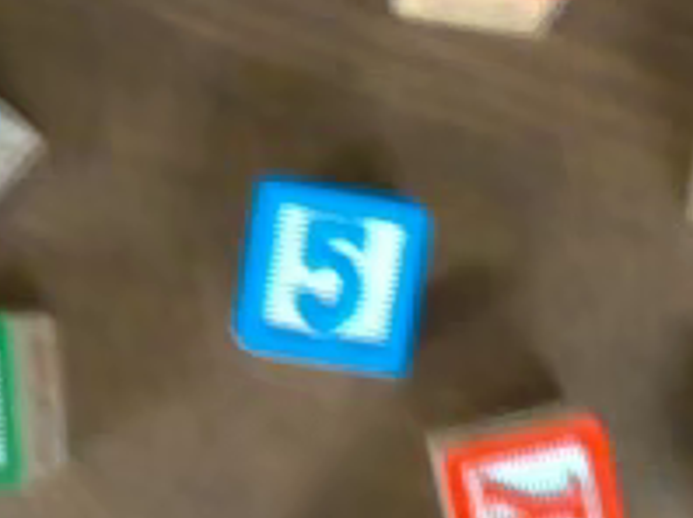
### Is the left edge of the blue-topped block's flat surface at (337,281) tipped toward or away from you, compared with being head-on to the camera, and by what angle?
Away from me by 2 degrees

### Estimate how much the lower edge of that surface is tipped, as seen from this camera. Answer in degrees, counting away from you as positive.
0

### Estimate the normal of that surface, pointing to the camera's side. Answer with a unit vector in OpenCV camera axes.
[-0.03, -0.03, -1.00]

